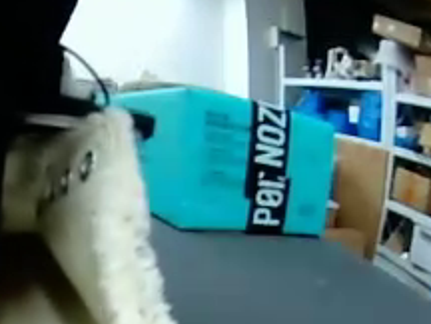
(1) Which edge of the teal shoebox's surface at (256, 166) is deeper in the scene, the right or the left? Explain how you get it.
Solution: Normal (right, down, forward): [0.55, 0.12, -0.83]
Result: right
